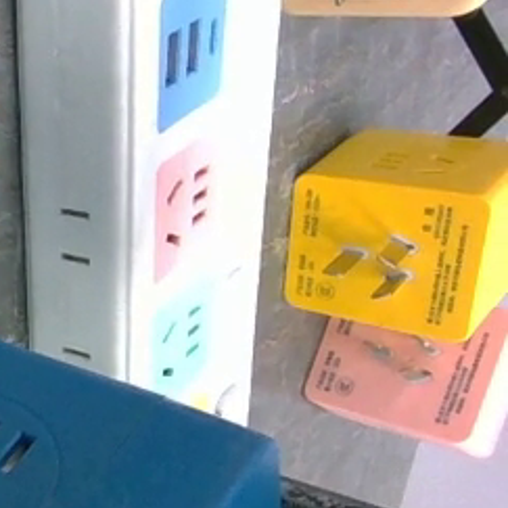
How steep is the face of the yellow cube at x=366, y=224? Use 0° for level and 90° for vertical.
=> 90°
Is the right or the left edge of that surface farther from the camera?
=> Left
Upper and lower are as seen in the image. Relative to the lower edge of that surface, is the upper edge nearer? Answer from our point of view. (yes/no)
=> Yes
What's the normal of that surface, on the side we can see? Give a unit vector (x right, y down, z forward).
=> x=-0.38, y=0.32, z=-0.87
